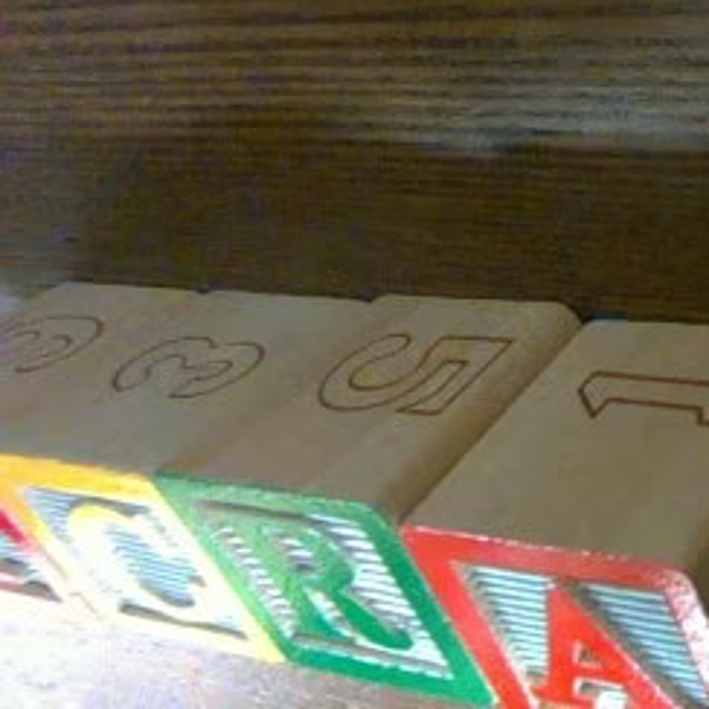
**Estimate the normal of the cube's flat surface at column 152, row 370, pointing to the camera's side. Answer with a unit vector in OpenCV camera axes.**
(-0.41, -0.79, -0.45)

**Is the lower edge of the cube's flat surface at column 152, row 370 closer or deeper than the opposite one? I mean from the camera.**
closer

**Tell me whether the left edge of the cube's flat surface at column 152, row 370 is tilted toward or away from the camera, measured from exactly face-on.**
away

